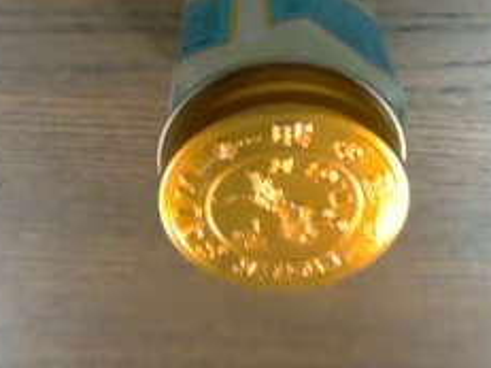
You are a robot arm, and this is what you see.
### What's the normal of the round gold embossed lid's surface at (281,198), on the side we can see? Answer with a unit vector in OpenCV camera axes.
(-0.02, 0.66, -0.75)

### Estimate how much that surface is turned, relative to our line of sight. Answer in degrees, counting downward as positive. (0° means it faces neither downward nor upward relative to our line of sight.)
42

